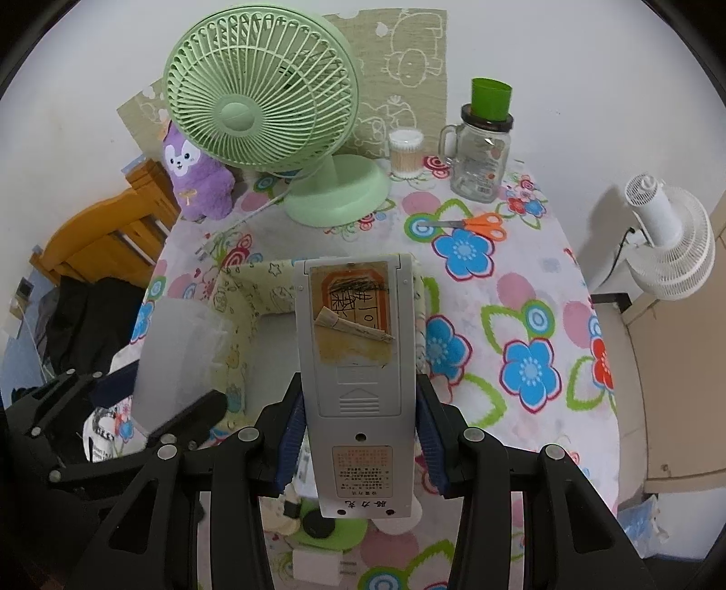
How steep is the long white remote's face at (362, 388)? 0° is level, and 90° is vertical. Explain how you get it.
Normal (right, down, forward): (-0.07, 0.01, -1.00)
Up: (-0.13, -0.50, -0.86)
Result: 31 degrees
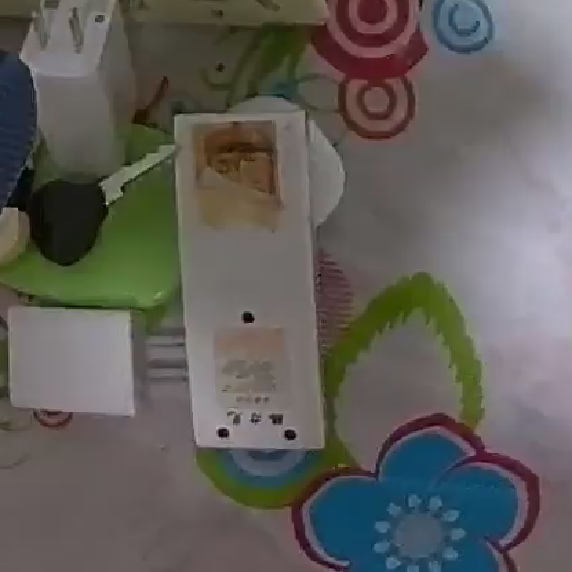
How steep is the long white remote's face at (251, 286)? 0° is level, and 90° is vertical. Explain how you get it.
Normal (right, down, forward): (-0.15, 0.21, -0.96)
Up: (-0.06, -0.04, -1.00)
Result: 16 degrees
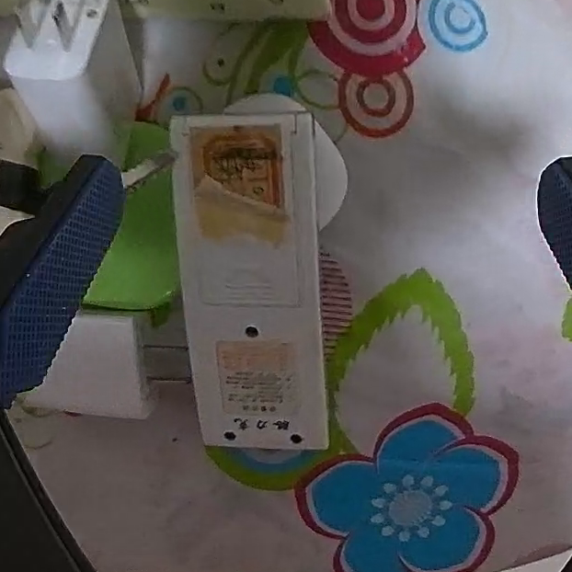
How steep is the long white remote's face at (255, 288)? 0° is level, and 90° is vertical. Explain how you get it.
Normal (right, down, forward): (-0.12, 0.35, -0.93)
Up: (-0.03, 0.10, -0.99)
Result: 15 degrees
